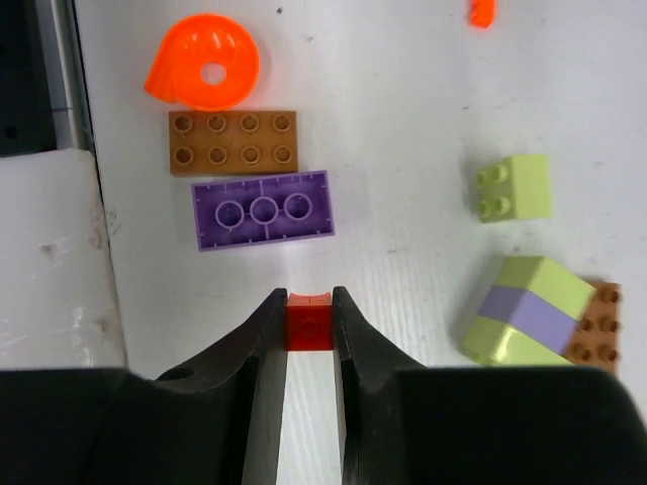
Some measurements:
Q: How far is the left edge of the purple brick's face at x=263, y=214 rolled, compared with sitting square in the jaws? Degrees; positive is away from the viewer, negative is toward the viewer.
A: -8
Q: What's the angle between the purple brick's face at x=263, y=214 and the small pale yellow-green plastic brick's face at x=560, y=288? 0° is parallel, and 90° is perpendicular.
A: 4°
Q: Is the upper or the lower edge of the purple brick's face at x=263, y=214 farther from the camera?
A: the upper edge
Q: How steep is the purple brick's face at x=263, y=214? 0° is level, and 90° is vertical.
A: 4°
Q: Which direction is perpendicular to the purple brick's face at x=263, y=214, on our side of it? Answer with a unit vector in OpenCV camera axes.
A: (0.12, -0.11, -0.99)
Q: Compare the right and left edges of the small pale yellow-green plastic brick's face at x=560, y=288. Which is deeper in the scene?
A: the right edge
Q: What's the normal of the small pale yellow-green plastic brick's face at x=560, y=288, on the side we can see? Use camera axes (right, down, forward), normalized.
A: (0.11, -0.05, -0.99)
